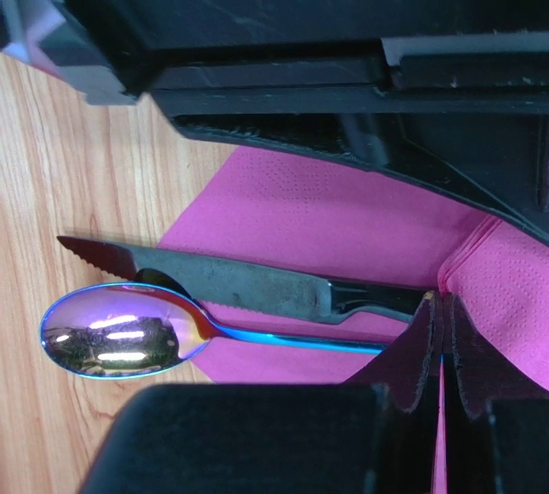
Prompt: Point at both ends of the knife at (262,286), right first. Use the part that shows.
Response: (421,315) and (54,247)

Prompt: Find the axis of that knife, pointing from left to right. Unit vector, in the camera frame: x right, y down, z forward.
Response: [0.89, 0.17, -0.42]

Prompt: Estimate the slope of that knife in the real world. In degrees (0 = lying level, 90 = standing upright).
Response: 1 deg

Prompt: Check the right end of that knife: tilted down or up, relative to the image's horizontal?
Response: down

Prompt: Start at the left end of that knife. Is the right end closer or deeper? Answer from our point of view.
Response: closer

